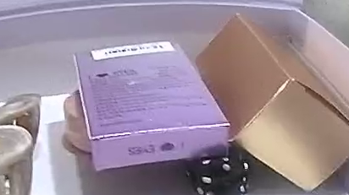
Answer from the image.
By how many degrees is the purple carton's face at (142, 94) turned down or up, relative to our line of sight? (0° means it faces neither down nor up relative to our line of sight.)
63° up
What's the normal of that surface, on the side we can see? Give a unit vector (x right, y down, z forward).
[0.02, -0.89, -0.46]
